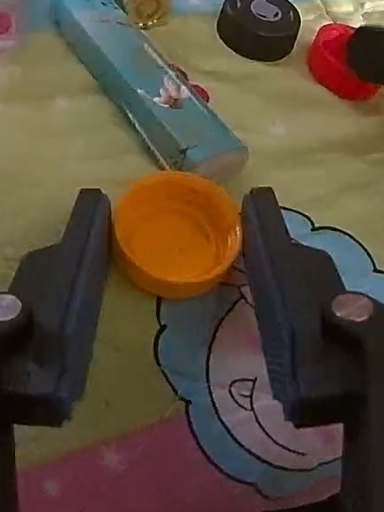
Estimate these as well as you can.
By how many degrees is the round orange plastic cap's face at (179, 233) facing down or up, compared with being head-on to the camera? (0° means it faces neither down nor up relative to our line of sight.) 15 degrees up
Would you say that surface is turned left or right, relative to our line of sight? right
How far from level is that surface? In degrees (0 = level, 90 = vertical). 16 degrees
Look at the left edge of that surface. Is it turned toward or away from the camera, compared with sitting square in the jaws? toward the camera
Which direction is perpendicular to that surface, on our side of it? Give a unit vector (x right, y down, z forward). x=0.19, y=-0.22, z=-0.96
